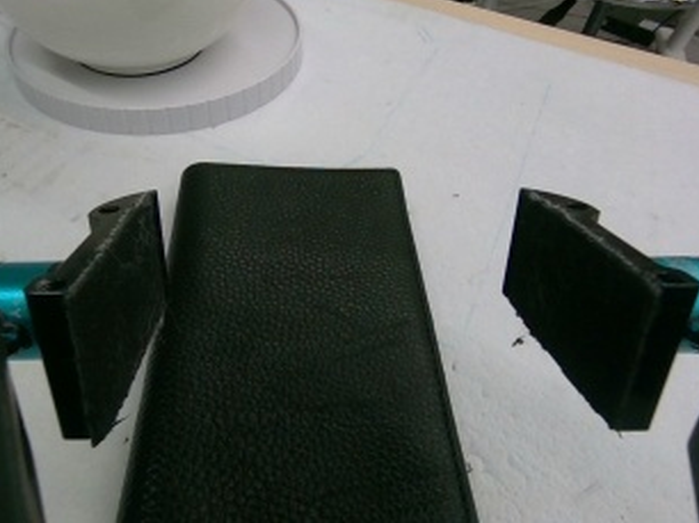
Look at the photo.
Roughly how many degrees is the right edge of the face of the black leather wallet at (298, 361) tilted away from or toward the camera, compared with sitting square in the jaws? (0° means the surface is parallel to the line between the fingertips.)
2° away

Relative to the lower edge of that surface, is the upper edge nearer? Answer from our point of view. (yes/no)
no

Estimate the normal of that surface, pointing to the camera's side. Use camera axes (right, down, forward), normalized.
[0.12, -0.62, -0.78]

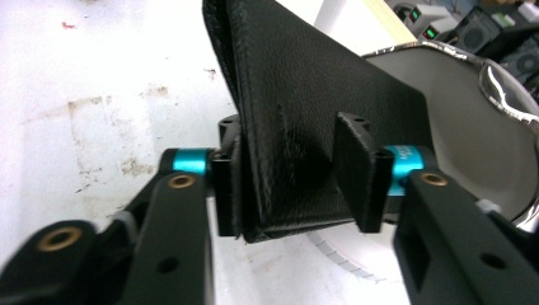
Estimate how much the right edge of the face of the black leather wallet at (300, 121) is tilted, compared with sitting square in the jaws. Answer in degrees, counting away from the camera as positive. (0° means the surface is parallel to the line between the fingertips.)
36

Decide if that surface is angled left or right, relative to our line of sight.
right

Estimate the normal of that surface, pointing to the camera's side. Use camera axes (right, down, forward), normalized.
[0.60, -0.26, -0.76]

